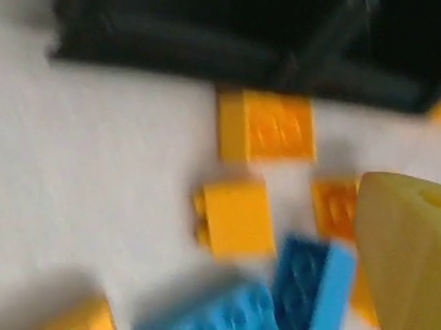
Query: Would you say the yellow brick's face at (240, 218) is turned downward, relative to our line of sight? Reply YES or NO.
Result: YES
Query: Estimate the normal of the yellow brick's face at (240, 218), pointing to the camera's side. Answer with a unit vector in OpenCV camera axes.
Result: (-0.02, 0.12, -0.99)
